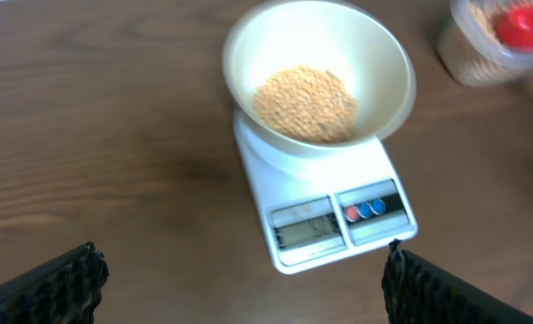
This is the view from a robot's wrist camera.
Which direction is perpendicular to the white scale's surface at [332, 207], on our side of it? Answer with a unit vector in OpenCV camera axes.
[0.13, -0.28, -0.95]
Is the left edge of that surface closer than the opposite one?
yes
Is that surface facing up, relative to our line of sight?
yes
